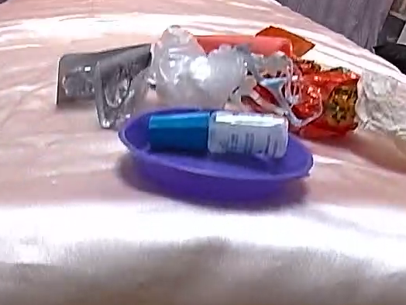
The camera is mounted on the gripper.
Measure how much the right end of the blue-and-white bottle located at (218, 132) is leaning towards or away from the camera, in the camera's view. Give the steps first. Ends: right (288, 139); left (147, 131)
Axis, left to right (right, down, forward): [1.00, 0.06, -0.08]
Result: towards the camera by 3 deg
